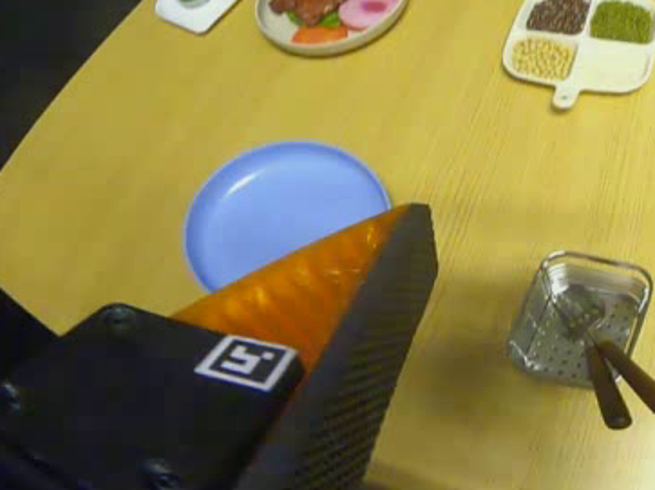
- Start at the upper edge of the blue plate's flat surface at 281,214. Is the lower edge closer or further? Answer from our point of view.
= closer
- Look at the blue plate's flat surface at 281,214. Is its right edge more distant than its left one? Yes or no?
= no
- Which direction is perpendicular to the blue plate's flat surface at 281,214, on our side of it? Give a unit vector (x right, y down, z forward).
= [-0.30, -0.33, -0.90]
